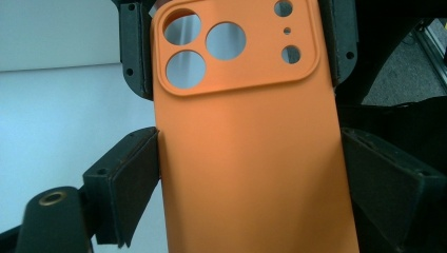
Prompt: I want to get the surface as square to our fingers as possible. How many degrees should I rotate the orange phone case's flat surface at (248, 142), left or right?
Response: Turn it 4 degrees right.

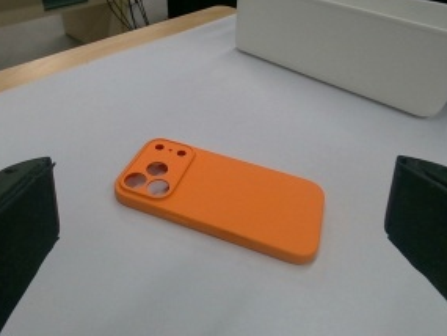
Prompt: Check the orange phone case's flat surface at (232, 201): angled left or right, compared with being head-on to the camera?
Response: Right.

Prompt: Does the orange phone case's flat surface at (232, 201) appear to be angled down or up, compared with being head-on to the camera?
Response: Up.

